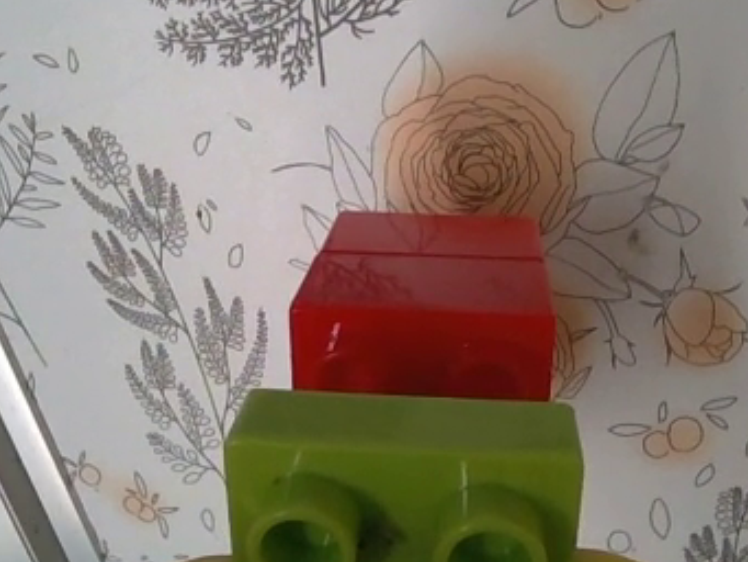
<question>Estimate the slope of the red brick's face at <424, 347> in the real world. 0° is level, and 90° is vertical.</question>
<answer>7 deg</answer>
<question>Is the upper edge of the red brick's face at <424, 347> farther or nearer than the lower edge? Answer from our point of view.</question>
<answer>nearer</answer>
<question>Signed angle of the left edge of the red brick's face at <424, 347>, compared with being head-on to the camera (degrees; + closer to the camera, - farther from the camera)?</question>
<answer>-5</answer>
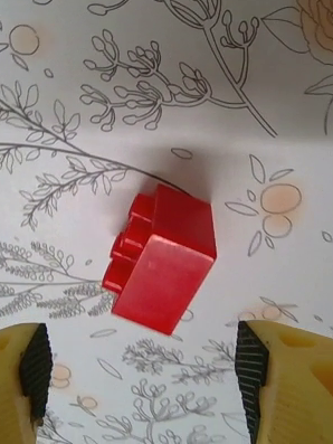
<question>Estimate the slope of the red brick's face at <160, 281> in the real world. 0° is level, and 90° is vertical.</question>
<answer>2 deg</answer>
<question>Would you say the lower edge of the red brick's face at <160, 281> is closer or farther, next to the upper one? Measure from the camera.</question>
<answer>farther</answer>
